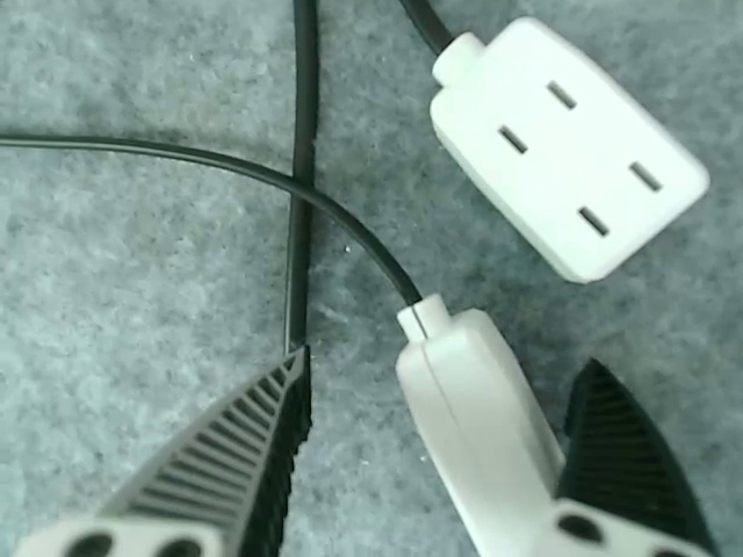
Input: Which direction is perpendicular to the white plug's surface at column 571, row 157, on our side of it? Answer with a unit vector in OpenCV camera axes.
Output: [-0.24, 0.03, -0.97]
